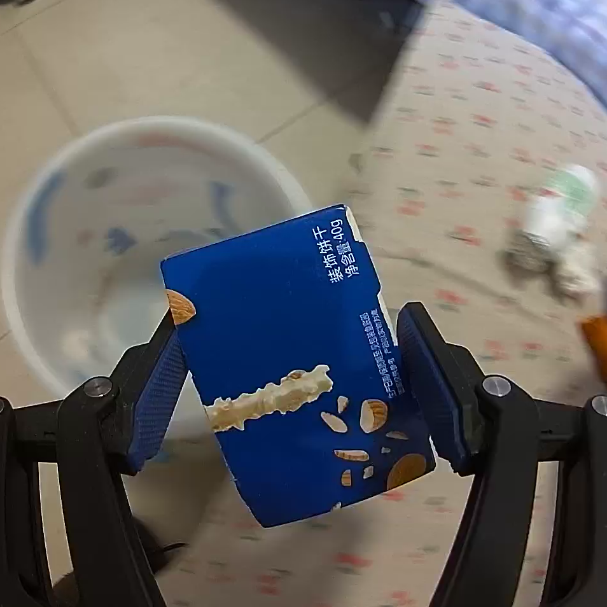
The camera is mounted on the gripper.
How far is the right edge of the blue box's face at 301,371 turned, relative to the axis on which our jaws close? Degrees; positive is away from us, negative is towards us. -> 2
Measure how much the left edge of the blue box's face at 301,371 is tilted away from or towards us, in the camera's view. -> Towards us by 3 degrees.
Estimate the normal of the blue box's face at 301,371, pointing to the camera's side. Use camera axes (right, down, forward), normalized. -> x=0.06, y=-0.09, z=-0.99
